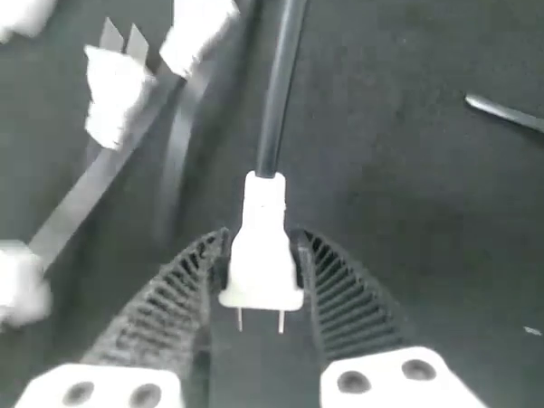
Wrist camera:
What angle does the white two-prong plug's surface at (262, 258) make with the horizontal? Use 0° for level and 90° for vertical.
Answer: 14°
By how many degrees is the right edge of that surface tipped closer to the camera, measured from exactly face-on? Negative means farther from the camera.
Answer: 3
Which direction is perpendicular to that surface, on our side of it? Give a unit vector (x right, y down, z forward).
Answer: x=-0.03, y=-0.24, z=-0.97
